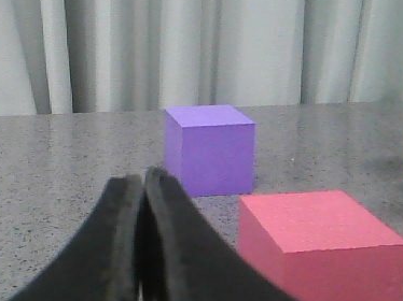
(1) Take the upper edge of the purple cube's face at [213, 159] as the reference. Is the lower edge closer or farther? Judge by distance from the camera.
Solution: Farther
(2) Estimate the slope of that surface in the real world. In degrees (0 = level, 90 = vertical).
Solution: 89 degrees
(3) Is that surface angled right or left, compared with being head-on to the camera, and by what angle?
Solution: 19 degrees right
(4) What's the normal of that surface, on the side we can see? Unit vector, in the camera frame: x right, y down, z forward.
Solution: x=0.29, y=0.35, z=-0.89
